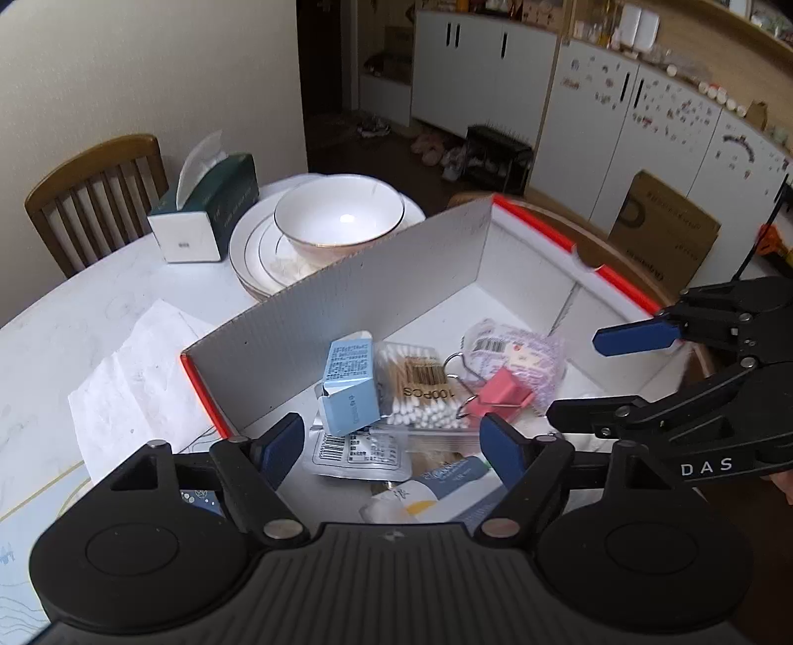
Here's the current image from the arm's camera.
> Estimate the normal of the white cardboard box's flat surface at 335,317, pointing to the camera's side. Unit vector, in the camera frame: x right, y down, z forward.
(0.65, 0.57, -0.50)
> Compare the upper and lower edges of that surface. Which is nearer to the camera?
upper
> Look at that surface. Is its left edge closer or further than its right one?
closer
